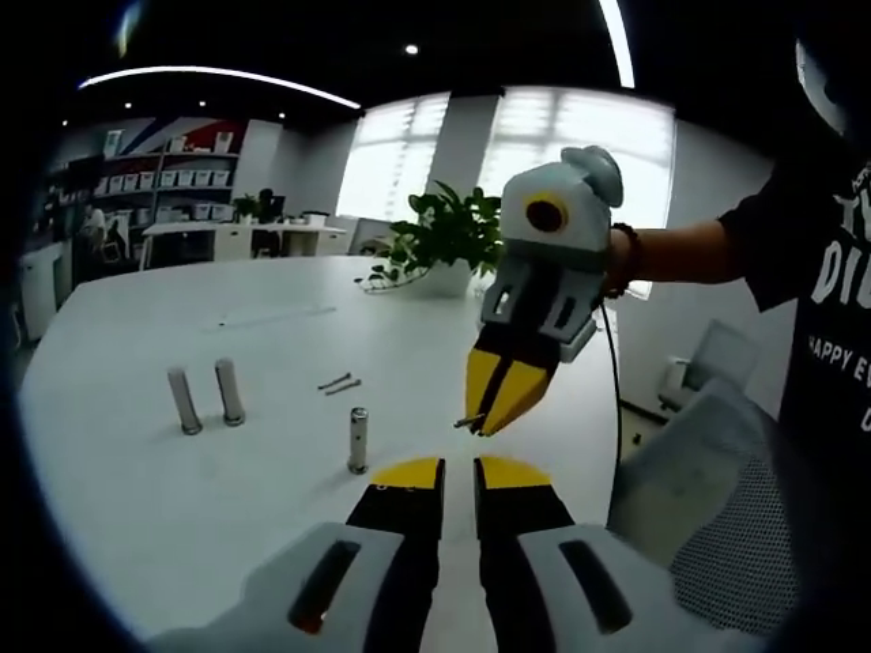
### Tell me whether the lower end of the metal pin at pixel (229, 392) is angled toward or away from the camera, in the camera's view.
away

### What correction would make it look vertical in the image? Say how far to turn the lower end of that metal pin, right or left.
turn it left by 12 degrees

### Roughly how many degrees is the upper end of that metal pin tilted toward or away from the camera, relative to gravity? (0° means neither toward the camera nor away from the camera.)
away by 2 degrees

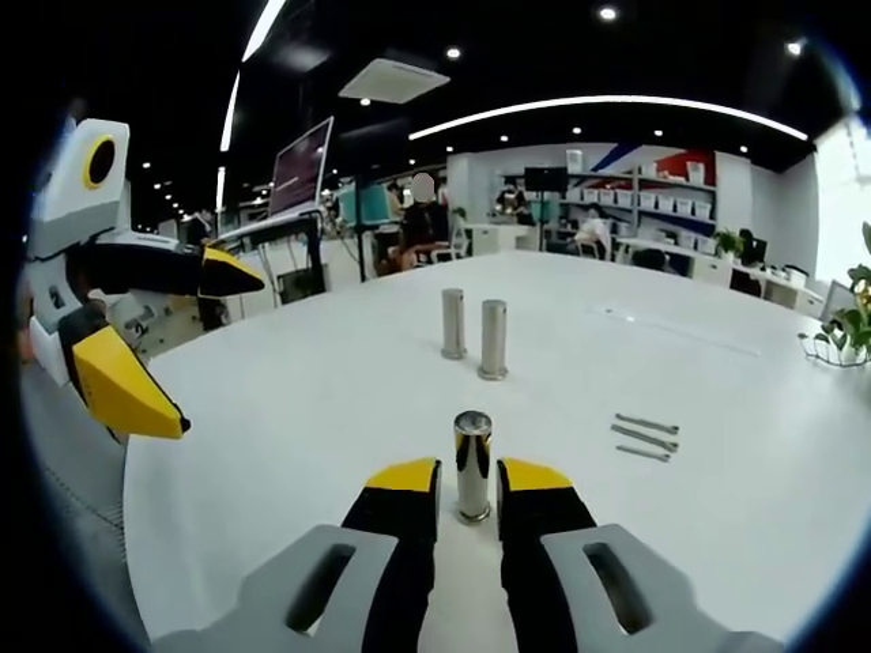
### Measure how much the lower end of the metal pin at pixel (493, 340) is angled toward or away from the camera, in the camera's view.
away by 22 degrees

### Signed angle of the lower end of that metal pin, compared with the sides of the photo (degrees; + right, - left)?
-1

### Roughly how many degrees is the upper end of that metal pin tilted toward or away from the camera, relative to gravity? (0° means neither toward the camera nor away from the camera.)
away by 2 degrees

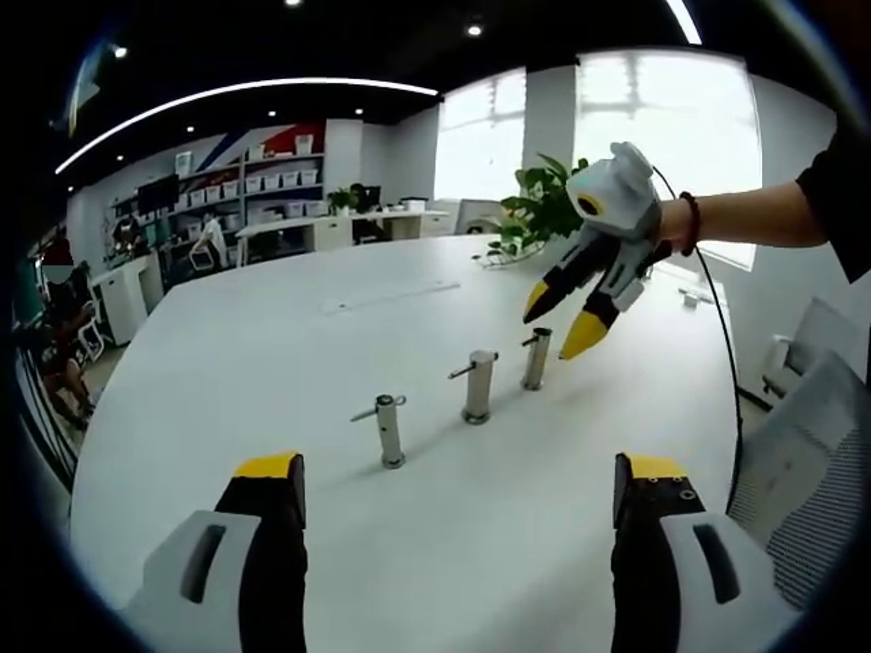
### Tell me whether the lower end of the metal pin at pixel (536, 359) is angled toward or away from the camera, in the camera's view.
away

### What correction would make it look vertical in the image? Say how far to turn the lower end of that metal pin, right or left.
turn it right by 11 degrees

